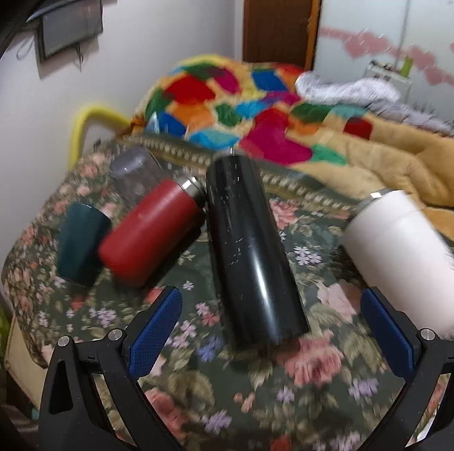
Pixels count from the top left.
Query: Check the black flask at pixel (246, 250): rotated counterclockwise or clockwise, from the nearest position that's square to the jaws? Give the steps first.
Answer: Ends: upper (224, 150); lower (273, 349)
Axis, lower to upper (right, down, forward): [-0.16, -0.81, 0.56]
Fingers: [0.19, -0.24, 0.95]
Result: CCW
